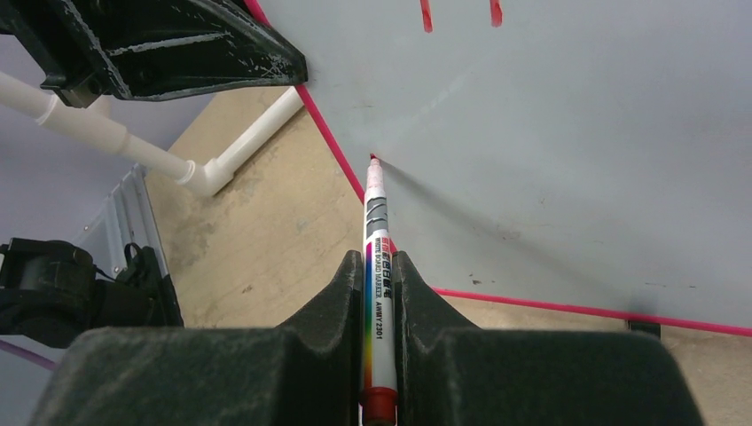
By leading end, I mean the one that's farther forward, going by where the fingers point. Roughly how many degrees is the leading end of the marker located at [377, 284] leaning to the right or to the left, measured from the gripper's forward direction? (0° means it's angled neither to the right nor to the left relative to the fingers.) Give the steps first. Ends: upper [374, 156]; lower [382, 425]
Axis, lower to upper (right, down, forward): [-0.02, -0.55, 0.83]
Fingers: [0.01, -0.72, 0.70]
Result: 2° left
